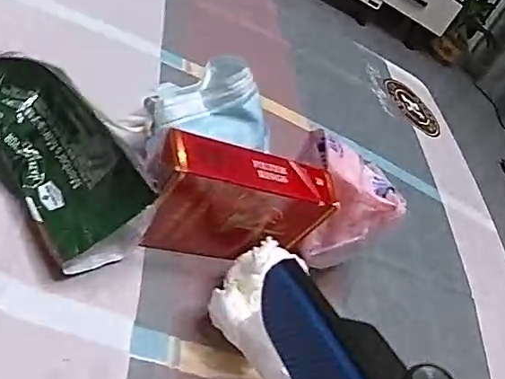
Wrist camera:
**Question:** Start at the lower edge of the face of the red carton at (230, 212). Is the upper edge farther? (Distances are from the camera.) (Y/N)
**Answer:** N

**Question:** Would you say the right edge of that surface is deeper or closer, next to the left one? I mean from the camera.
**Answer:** deeper

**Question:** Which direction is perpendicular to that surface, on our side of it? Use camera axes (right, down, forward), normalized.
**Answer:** (0.23, 0.79, -0.57)

